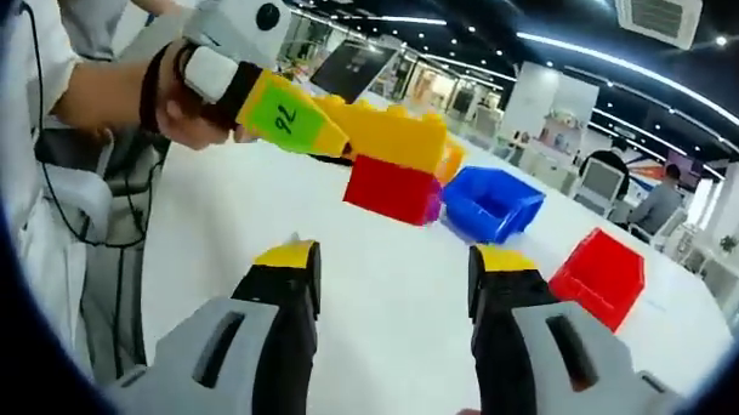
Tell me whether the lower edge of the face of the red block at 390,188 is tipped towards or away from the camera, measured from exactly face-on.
Away
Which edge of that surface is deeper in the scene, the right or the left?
Left
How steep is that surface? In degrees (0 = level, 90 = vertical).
83°
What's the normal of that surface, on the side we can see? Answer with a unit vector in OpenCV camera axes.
(-0.41, 0.22, -0.88)
